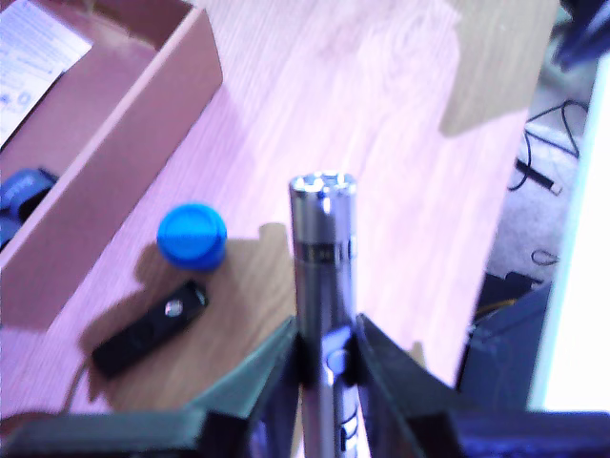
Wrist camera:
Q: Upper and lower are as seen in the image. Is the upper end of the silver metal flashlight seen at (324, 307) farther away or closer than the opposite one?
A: Closer.
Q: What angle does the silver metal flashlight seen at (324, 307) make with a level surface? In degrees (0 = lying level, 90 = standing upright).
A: 40 deg.
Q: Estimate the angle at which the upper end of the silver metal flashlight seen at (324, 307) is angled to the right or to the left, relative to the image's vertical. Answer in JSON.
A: {"direction": "left", "degrees": 2}
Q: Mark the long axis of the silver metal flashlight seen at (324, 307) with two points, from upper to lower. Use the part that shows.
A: (319, 173) and (330, 457)
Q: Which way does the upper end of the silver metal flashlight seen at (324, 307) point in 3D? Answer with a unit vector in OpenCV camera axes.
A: (-0.05, -0.93, -0.36)
